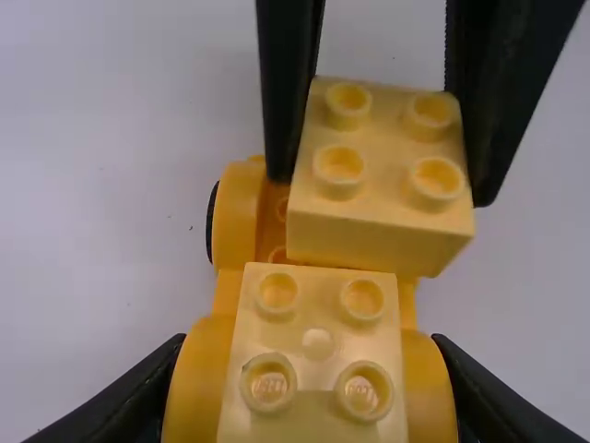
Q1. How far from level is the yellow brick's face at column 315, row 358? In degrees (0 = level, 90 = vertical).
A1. 2°

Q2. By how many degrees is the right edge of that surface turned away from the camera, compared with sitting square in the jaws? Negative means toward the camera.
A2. 1

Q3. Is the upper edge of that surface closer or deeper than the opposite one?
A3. Deeper

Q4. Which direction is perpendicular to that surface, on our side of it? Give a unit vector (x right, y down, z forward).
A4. [-0.01, -0.52, -0.86]

